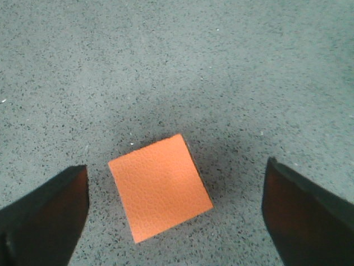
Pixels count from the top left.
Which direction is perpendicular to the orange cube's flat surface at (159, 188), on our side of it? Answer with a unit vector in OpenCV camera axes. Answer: [0.10, -0.32, -0.94]
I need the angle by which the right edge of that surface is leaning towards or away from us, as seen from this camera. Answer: away from us by 2°
